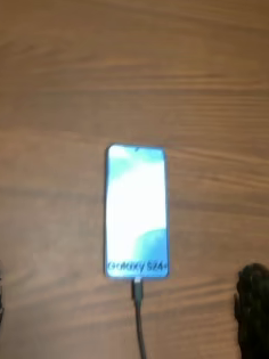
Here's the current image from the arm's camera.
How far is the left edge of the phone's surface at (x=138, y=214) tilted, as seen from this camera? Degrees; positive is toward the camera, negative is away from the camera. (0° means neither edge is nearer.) 16
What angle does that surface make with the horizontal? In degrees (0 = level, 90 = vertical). 1°
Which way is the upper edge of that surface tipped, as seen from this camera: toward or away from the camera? away from the camera
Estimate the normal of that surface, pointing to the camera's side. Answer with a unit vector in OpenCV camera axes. [0.27, -0.23, -0.93]
